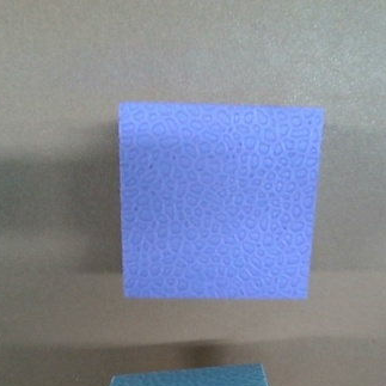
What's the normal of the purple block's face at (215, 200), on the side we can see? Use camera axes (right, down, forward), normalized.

[-0.01, 0.10, -0.99]

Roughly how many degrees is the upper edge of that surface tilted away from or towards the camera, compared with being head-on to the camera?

Towards the camera by 7 deg.

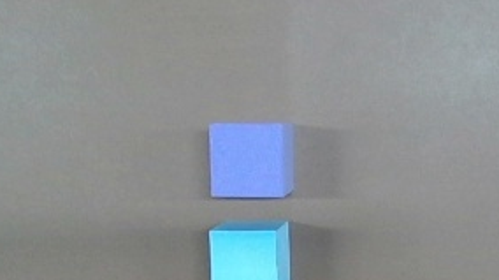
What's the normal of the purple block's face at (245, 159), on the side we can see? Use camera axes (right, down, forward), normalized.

[-0.24, 0.03, -0.97]

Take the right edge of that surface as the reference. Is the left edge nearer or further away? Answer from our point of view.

Further away.

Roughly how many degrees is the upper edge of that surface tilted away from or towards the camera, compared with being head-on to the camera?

Towards the camera by 3 deg.

